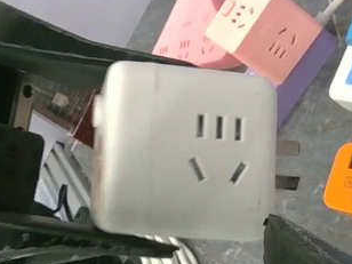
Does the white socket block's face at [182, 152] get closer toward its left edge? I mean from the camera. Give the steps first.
Normal (right, down, forward): [0.23, -0.18, -0.95]
Result: Yes
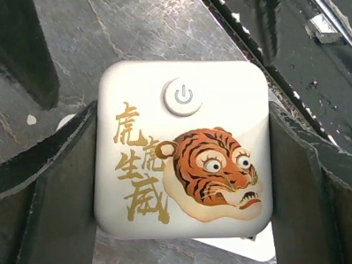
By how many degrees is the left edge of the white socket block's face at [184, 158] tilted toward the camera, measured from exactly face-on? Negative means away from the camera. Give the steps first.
Normal (right, down, forward): [-0.01, -0.05, -1.00]
Result: 1
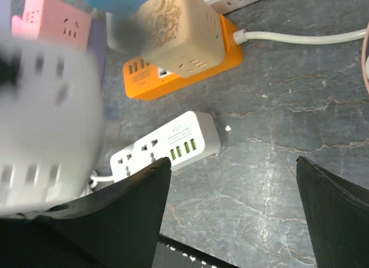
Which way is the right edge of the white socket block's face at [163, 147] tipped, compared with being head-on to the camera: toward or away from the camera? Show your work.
Normal (right, down, forward): [-0.65, 0.00, -0.76]
Result: Toward
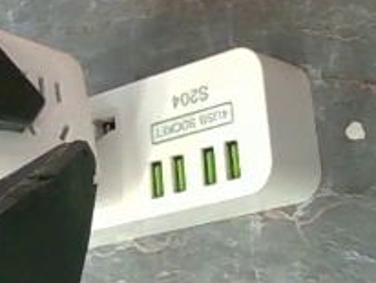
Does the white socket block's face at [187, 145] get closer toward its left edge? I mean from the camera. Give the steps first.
Normal (right, down, forward): [-0.62, -0.12, -0.78]
Result: No
